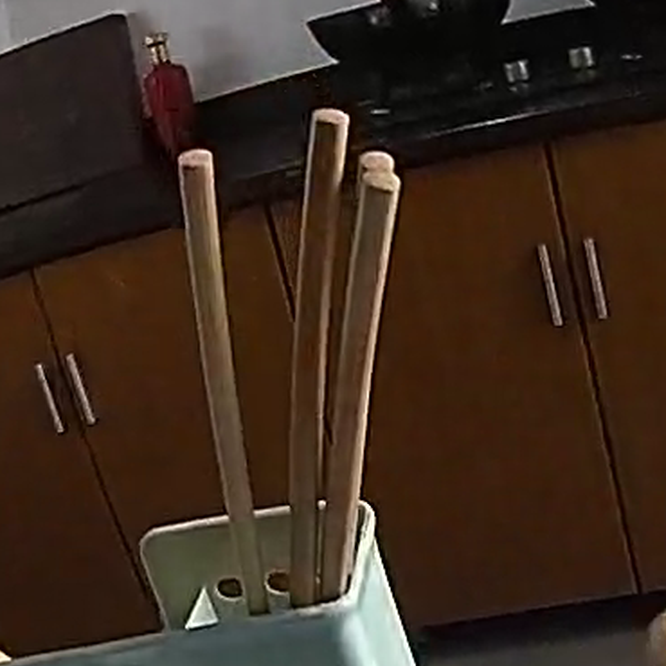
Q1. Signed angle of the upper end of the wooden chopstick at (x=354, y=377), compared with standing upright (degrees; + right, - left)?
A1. 18

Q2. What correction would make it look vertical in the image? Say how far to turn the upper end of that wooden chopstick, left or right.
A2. turn it 6 degrees left

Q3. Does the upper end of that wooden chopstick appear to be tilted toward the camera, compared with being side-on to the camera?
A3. yes

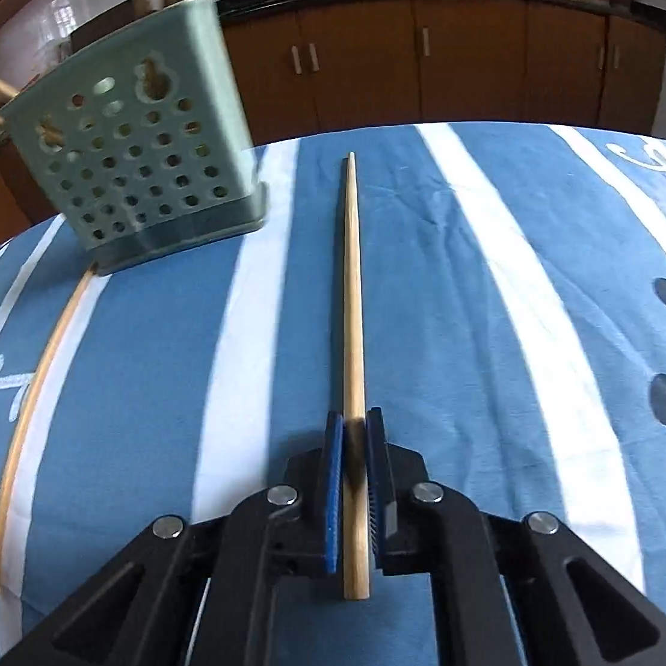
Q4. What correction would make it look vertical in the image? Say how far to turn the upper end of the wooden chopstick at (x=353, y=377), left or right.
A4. turn it 1 degree right

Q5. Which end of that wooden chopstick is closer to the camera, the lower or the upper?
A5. lower

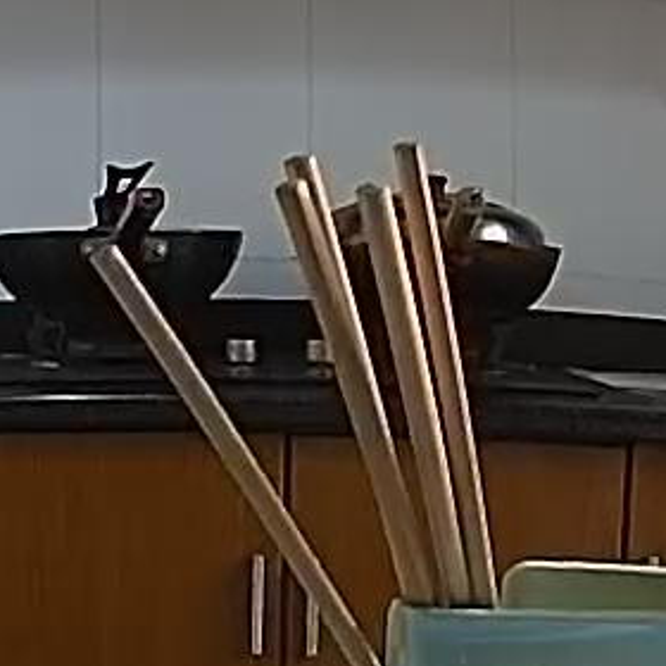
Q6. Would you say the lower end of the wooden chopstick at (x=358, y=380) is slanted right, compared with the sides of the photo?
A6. yes

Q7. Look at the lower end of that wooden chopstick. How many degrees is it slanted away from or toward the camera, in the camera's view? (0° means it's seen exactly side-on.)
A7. 24 degrees away

